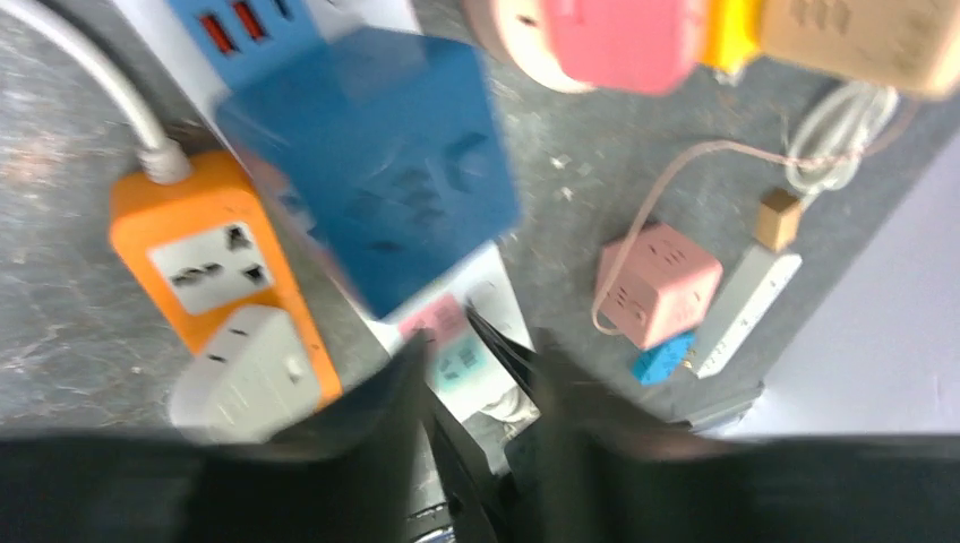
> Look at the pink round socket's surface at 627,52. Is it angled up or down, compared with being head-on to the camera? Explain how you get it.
Normal (right, down, forward): (-0.64, 0.68, -0.36)
Result: Down.
